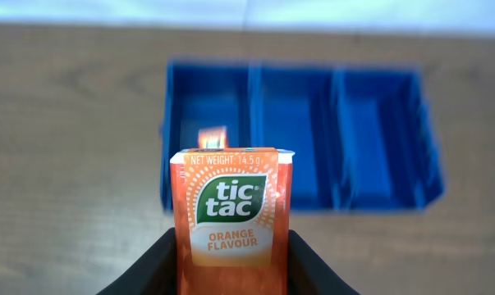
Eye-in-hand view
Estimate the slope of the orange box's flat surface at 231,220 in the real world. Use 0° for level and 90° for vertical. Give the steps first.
Normal (right, down, forward): [0.04, 0.07, -1.00]
Up: [0.15, -0.29, -0.94]
Result: 22°
